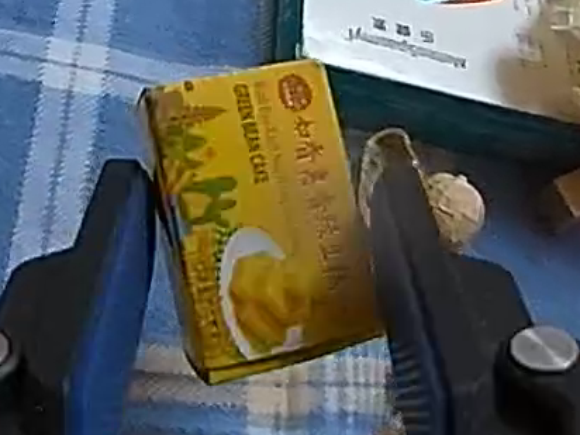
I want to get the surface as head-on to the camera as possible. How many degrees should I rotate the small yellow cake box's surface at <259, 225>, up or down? Turn it 6 degrees down
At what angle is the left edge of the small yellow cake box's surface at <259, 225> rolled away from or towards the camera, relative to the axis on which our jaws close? 10 degrees towards
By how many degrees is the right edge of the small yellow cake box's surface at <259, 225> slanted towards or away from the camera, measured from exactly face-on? 10 degrees away
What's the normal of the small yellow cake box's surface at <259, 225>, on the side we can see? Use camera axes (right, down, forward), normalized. [0.21, -0.11, -0.97]
